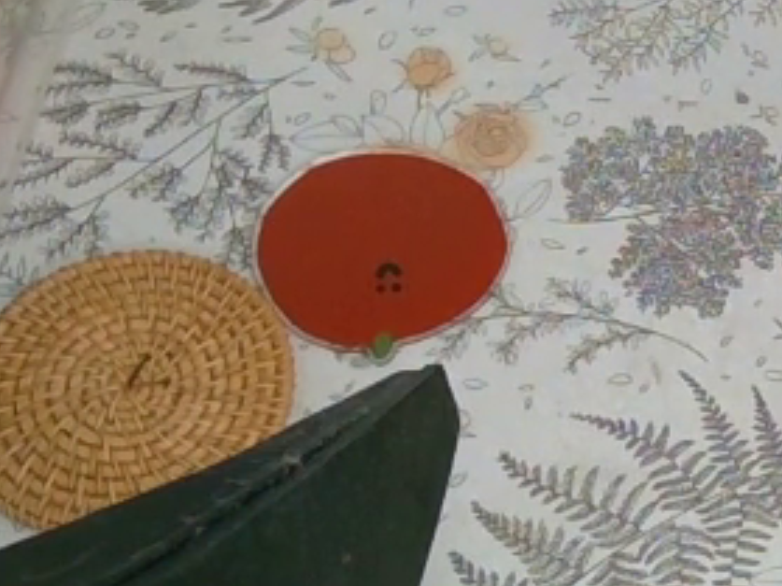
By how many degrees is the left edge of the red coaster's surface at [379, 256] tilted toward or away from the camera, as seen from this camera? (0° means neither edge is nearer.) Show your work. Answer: Normal (right, down, forward): (-0.03, -0.42, -0.91)
Result: Away from the camera by 2°.
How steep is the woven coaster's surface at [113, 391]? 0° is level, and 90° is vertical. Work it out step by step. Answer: Normal (right, down, forward): (-0.02, -0.41, -0.91)
Up: (-0.02, -0.41, -0.91)
Result: 0°.
